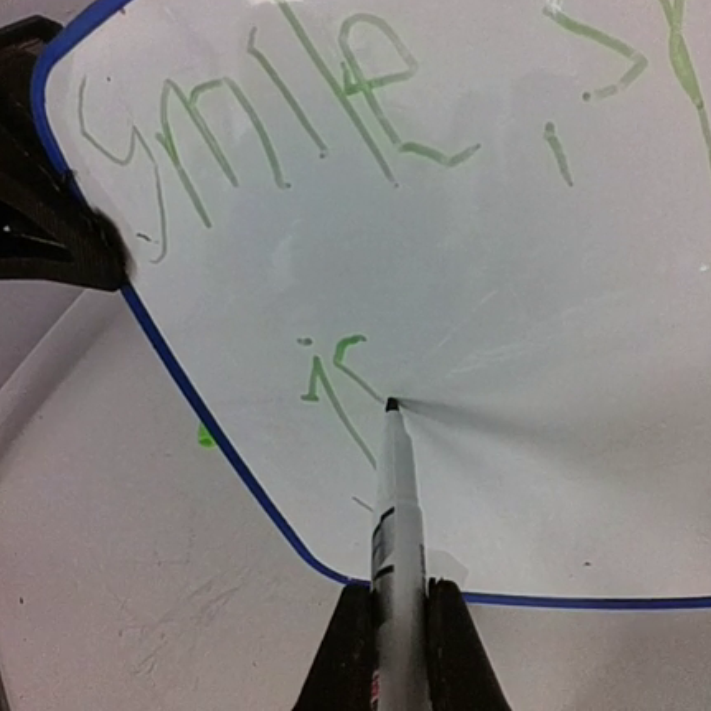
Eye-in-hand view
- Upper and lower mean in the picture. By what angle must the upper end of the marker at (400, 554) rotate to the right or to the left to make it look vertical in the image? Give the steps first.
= Ends: upper (397, 398); lower (402, 710)
Result: turn it 1° right
